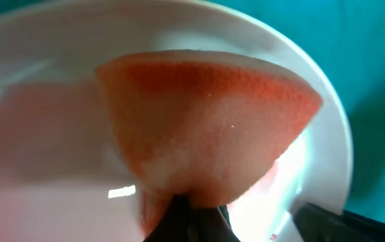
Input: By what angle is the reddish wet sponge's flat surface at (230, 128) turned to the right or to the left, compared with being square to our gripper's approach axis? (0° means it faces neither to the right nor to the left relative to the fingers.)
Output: 16° right
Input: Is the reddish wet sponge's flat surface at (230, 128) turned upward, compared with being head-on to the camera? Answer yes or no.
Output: No
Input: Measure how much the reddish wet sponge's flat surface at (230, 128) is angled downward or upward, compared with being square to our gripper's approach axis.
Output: 13° up
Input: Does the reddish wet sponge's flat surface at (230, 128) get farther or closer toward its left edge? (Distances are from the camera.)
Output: Closer
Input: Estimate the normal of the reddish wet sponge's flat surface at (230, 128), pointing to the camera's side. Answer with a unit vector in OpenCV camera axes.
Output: (0.28, 0.22, -0.94)
